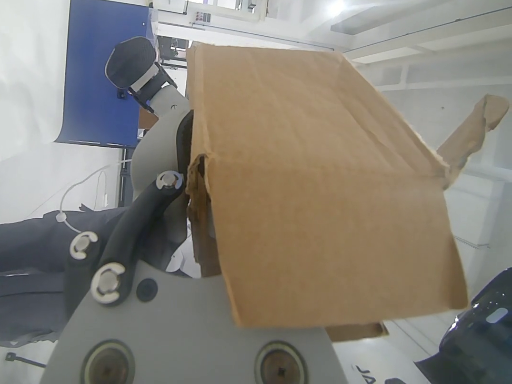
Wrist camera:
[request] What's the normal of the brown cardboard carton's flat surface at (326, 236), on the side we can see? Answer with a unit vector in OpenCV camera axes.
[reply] (0.29, -0.17, -0.94)
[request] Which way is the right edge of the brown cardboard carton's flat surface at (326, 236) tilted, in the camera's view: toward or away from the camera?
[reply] Away from the camera.
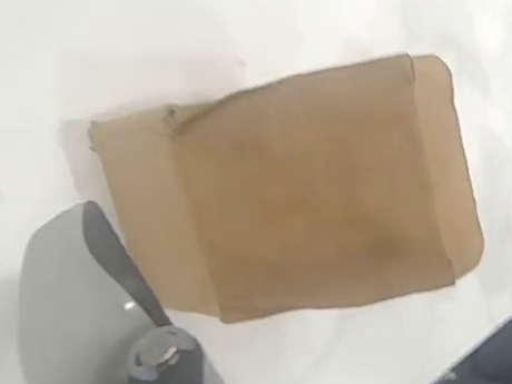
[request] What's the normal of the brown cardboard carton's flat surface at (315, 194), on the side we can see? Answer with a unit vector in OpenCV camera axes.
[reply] (-0.27, 0.22, -0.94)
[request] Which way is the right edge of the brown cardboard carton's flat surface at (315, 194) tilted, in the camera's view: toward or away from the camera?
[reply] Toward the camera.
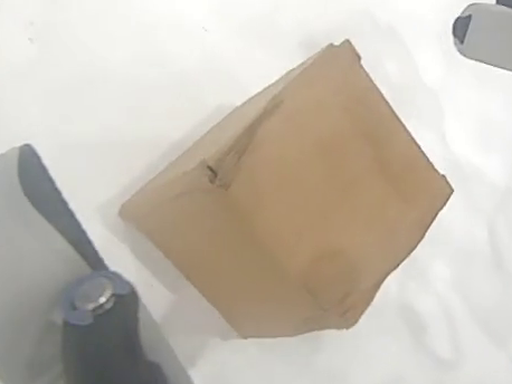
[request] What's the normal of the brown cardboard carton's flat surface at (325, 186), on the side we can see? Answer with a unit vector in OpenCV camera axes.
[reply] (0.47, -0.12, -0.88)
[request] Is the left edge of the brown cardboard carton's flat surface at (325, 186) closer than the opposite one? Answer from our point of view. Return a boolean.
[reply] True
